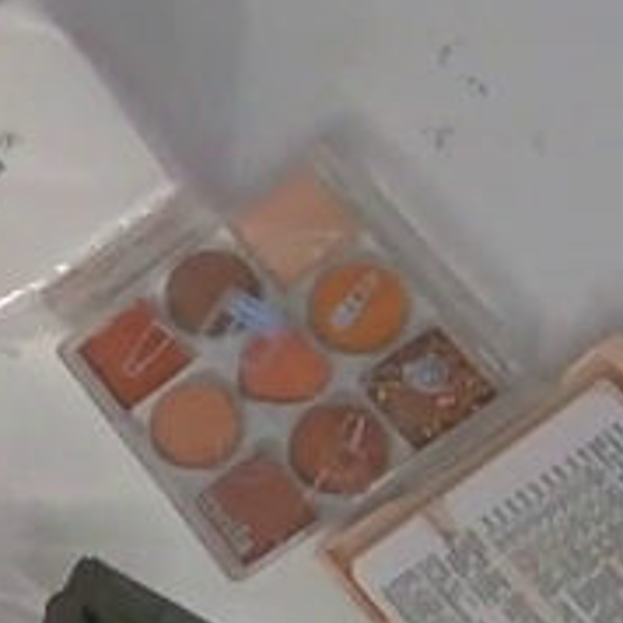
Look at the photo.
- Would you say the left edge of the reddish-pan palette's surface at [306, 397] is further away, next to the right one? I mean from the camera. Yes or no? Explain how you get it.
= Normal (right, down, forward): (-0.14, -0.09, -0.99)
Result: yes
